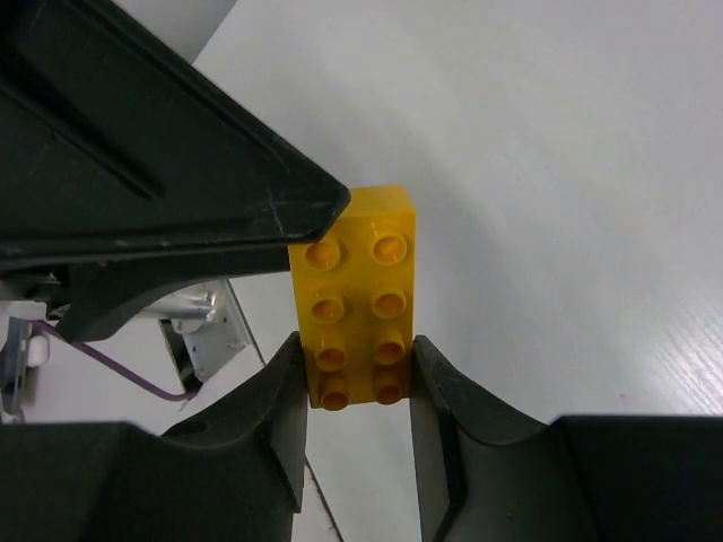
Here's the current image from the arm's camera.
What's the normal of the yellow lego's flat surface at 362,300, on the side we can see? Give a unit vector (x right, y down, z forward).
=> (0.05, 0.53, -0.85)
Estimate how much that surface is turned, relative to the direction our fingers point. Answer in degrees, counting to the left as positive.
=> -3
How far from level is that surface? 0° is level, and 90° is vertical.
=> 51°
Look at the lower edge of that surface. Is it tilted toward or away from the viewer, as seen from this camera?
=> Away
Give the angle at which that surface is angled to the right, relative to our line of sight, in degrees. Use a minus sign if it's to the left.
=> 4
